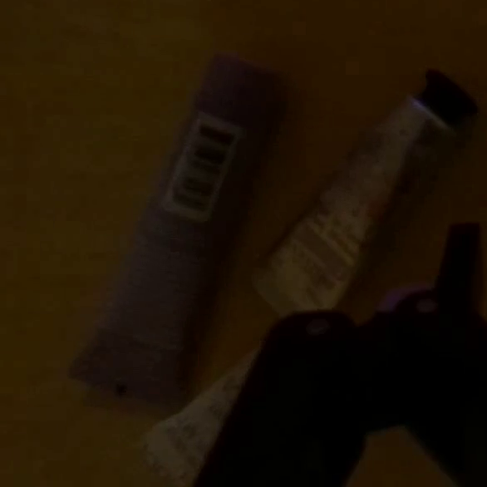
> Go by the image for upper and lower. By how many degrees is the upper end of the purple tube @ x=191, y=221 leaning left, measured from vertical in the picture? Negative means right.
-23
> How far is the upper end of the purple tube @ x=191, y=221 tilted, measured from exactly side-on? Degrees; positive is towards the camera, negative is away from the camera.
18
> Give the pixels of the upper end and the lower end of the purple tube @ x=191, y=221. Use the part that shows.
x=257, y=67 and x=116, y=395
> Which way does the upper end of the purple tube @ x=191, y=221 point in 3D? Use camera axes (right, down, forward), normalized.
[0.34, -0.89, -0.30]
